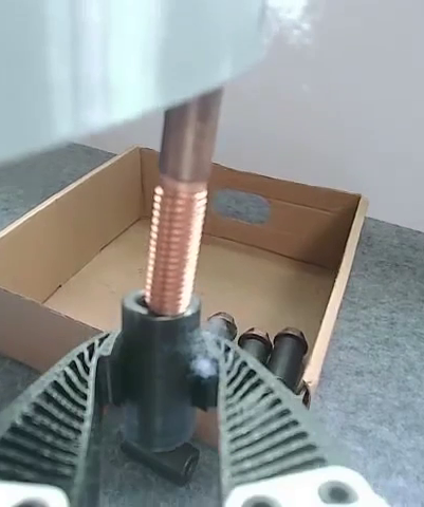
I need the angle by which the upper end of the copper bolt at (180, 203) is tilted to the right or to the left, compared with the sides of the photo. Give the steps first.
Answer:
Ends: upper (193, 86); lower (167, 315)
Result: 7° right
